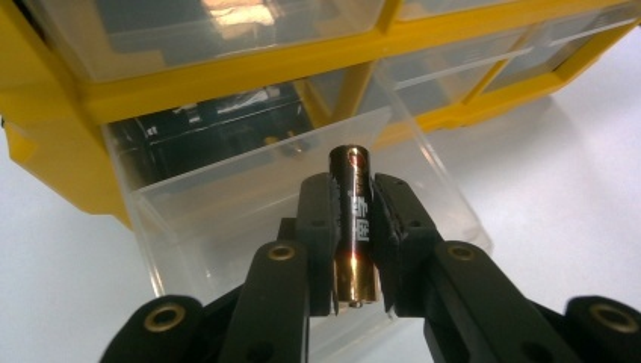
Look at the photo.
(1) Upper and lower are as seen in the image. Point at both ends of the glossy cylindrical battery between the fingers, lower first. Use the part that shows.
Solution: column 356, row 306 and column 350, row 145
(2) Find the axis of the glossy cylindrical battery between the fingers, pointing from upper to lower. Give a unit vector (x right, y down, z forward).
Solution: [0.01, 0.96, -0.27]
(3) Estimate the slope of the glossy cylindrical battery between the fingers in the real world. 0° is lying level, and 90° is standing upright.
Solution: 9°
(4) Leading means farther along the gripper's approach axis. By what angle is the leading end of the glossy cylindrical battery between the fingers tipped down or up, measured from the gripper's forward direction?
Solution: up by 57°
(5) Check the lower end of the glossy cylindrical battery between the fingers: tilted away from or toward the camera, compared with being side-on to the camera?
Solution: toward
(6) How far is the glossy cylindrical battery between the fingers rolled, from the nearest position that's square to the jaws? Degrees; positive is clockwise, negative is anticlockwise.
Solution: -1
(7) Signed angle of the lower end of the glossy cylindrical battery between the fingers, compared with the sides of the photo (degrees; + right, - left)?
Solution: 2
